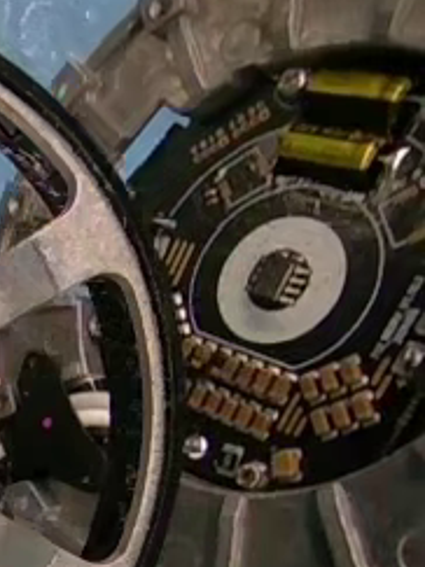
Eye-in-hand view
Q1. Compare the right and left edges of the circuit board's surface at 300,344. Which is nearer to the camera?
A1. Right.

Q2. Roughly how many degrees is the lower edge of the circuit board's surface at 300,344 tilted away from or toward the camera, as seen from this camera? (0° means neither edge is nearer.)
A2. Toward by 5°.

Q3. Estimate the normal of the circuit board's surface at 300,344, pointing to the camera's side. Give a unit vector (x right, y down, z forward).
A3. x=-0.28, y=-0.13, z=-0.95

